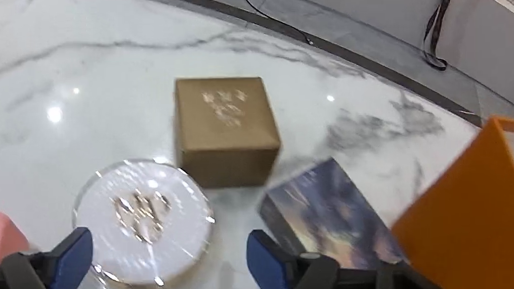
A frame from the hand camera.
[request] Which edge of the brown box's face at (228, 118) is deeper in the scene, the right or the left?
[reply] right
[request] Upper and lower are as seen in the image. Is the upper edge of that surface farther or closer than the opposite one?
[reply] farther
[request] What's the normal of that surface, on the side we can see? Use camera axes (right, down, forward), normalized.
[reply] [0.19, -0.56, -0.81]
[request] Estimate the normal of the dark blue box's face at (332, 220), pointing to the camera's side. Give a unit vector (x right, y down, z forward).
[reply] [0.18, -0.60, -0.78]
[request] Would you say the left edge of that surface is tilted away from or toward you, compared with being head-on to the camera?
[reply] toward
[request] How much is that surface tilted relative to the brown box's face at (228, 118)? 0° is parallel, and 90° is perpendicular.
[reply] 3°
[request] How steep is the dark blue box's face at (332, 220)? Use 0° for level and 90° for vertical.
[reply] 1°
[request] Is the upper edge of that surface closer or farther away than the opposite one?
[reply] farther away
